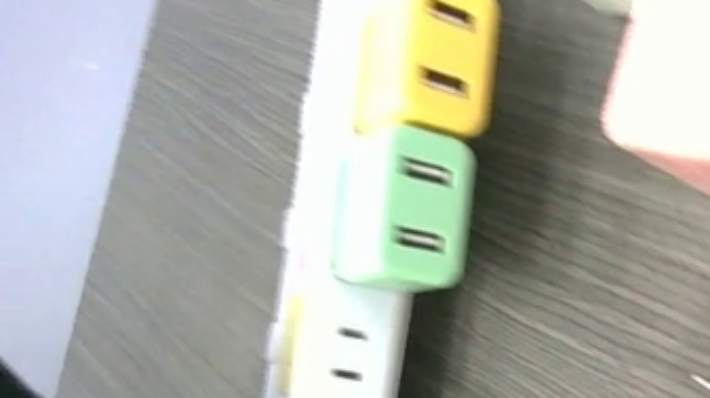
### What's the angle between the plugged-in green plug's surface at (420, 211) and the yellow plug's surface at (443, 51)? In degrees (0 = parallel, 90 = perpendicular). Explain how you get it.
Normal (right, down, forward): x=0.20, y=-0.11, z=-0.97
Other normal: x=0.26, y=-0.16, z=-0.95
Result: 4°.

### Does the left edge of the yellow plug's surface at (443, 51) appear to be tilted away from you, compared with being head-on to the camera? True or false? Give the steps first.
Normal (right, down, forward): x=0.26, y=-0.16, z=-0.95
Result: False.

